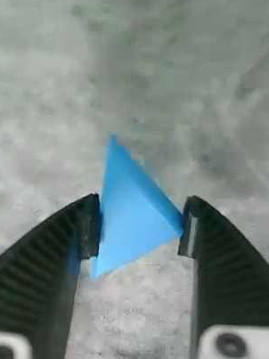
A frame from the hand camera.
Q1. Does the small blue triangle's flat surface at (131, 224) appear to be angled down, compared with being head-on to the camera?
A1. Yes

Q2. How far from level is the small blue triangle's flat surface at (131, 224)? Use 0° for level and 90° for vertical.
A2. 22°

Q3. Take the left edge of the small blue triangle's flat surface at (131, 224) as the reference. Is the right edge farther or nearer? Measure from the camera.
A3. Nearer

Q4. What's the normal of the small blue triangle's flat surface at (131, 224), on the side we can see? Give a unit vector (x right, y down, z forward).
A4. x=-0.25, y=0.29, z=-0.93

